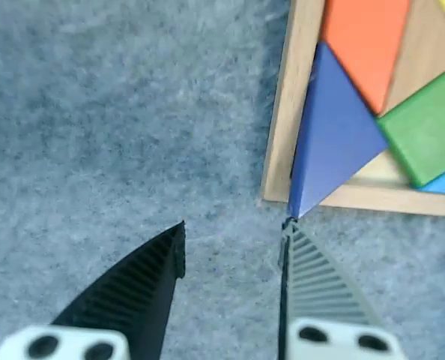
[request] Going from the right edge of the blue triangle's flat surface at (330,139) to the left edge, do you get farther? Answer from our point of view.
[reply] Nope
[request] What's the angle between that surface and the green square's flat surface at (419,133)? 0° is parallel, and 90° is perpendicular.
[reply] 15 deg
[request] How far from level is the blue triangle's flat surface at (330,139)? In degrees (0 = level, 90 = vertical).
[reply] 16 deg
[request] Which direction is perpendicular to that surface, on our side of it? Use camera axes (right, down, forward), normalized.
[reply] x=0.21, y=0.15, z=-0.97
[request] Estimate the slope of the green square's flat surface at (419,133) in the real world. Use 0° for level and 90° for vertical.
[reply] 2 deg
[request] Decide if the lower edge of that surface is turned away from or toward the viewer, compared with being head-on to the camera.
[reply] Away
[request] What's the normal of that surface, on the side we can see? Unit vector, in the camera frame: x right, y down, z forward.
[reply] x=0.02, y=0.33, z=-0.94
